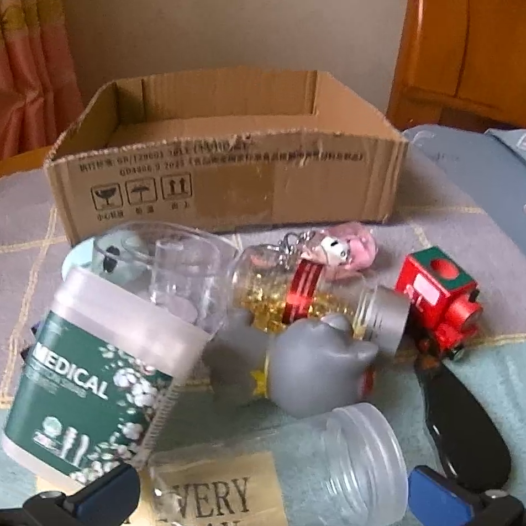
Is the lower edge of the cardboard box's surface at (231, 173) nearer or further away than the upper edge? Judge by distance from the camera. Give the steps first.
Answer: Normal (right, down, forward): (0.17, 0.63, -0.76)
Result: further away
